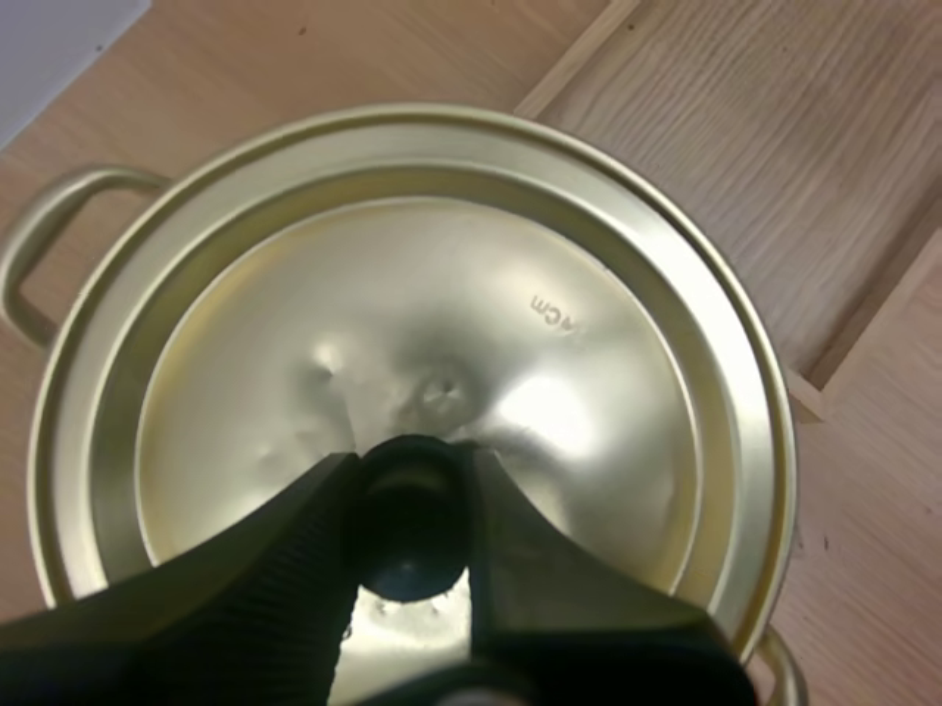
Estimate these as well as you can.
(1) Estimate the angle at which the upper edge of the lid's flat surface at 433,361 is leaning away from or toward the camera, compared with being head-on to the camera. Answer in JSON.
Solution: {"direction": "toward", "degrees": 3}
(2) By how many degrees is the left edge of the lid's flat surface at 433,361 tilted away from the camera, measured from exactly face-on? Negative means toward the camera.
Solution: 4
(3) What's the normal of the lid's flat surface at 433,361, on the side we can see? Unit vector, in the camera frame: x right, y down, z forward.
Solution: (0.00, 0.04, -1.00)
